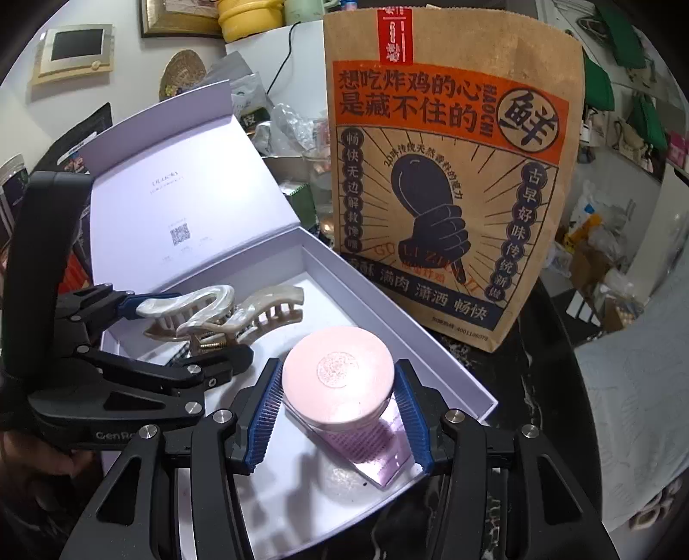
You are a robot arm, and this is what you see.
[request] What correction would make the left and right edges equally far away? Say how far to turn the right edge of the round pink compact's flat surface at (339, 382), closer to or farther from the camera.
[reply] Turn it 6 degrees farther from the camera.
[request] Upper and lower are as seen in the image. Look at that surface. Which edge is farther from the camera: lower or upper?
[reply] Upper.
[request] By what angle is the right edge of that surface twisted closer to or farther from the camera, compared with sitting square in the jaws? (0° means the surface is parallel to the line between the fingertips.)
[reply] 6 degrees closer.
